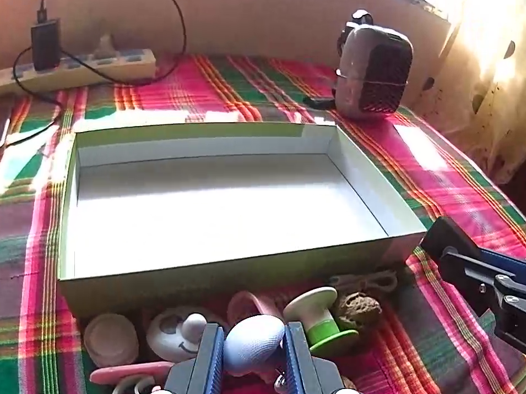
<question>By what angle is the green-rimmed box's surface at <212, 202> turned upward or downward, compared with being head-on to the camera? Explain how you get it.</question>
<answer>Normal (right, down, forward): x=0.21, y=-0.75, z=-0.63
Result: 48 degrees upward.</answer>
